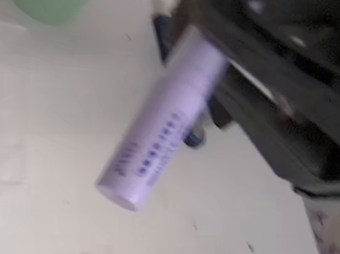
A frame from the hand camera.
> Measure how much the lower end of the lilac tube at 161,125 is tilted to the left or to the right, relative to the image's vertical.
Left by 30°.
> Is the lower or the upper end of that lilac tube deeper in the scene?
Upper.
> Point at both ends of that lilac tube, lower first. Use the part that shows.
116,203 and 212,35
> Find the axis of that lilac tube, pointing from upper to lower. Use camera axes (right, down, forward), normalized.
[-0.44, 0.80, -0.42]
